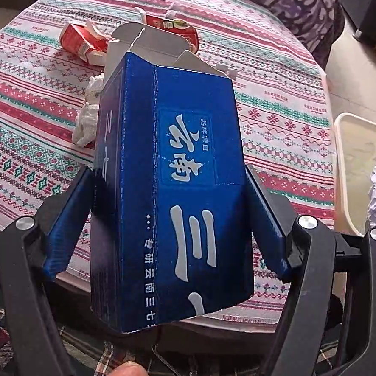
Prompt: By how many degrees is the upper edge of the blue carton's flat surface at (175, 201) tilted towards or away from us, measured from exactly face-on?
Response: 6° away from us

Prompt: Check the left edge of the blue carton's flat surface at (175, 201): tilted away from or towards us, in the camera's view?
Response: towards us

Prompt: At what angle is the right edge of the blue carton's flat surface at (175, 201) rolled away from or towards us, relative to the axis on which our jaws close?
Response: 20° away from us

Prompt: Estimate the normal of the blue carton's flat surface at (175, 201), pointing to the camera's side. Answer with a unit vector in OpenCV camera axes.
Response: x=0.43, y=-0.14, z=-0.89

